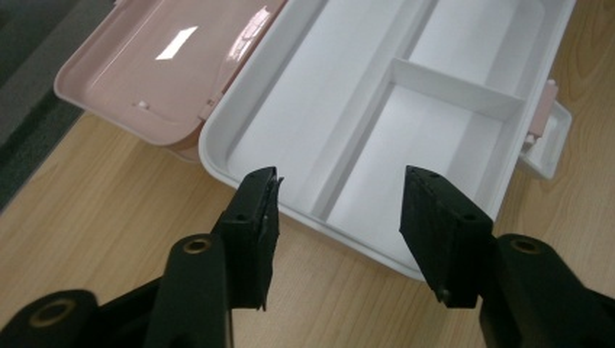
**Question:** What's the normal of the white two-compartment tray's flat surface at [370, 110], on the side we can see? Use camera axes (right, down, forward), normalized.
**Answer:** x=-0.08, y=-0.31, z=-0.95

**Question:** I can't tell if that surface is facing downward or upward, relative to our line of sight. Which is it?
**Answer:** Up

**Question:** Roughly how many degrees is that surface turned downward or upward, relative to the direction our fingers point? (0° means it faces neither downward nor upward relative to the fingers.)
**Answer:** 35 degrees up

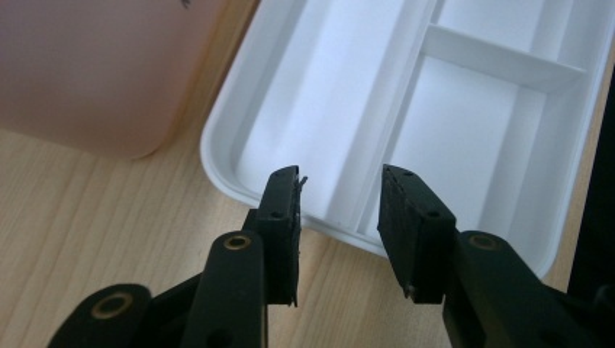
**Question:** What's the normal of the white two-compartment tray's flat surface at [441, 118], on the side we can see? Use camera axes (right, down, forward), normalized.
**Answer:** x=-0.05, y=-0.16, z=-0.99

